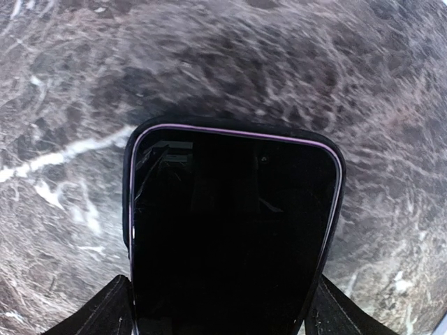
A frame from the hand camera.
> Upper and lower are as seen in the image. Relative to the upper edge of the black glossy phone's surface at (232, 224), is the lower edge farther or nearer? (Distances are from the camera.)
farther
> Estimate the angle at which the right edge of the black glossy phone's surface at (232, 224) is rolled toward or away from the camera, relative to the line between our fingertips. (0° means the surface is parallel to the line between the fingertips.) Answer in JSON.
{"direction": "toward", "degrees": 2}
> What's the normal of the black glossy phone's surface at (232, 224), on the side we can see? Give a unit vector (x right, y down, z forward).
x=-0.01, y=0.07, z=-1.00
